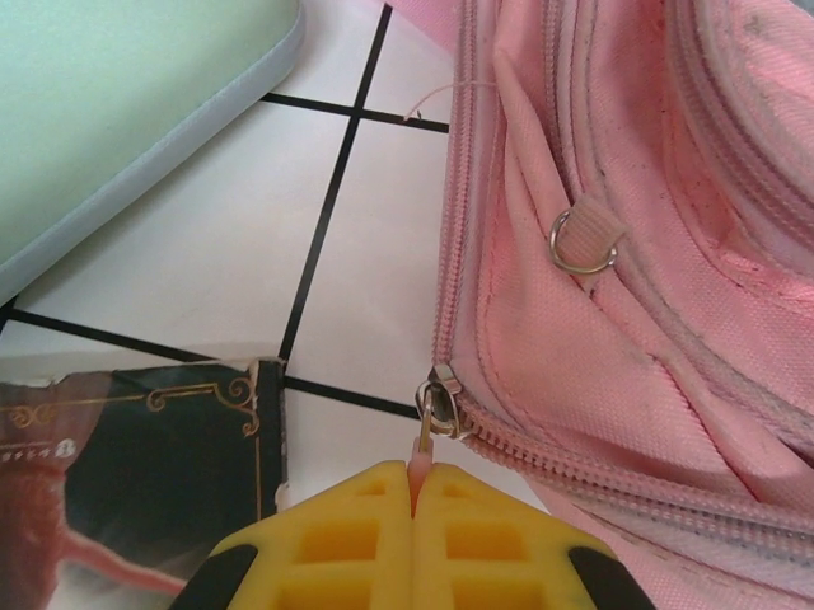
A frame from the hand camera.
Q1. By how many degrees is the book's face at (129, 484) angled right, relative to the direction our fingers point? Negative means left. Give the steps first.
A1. Normal (right, down, forward): x=0.04, y=-0.24, z=-0.97
Fingers: x=0.00, y=-0.44, z=0.90
Result: 3

